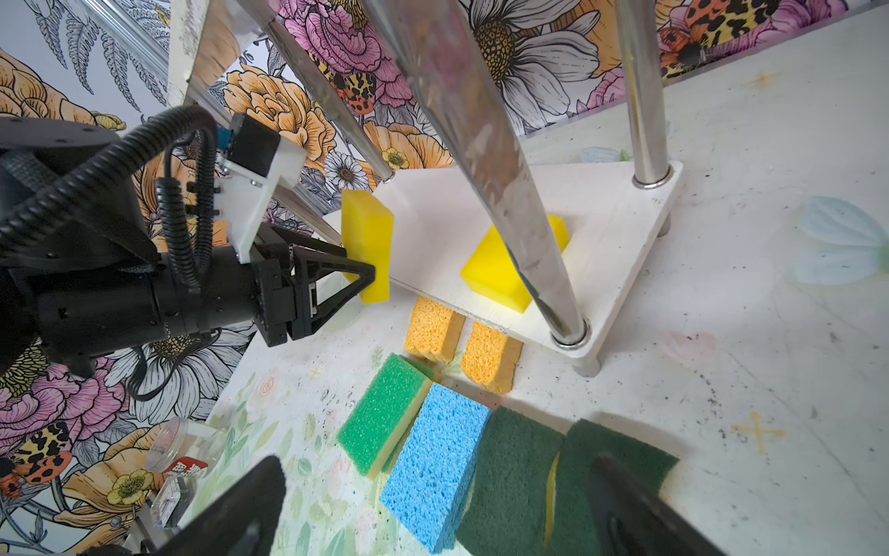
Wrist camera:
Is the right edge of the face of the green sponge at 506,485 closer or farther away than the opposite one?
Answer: closer
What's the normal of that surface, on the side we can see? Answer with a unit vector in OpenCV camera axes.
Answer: x=-0.47, y=-0.56, z=-0.68
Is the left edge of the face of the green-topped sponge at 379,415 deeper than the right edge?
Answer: yep
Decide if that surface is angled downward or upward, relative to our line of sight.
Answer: up
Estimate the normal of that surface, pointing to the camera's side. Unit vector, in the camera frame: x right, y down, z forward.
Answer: x=-0.50, y=-0.56, z=-0.66
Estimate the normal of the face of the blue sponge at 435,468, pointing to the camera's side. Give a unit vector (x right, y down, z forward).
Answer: x=-0.52, y=-0.56, z=-0.64
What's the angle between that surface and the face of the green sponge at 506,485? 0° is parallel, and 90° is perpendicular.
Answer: 4 degrees
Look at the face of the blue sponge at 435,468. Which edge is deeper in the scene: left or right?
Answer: left
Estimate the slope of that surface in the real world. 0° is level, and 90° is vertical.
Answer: 0 degrees
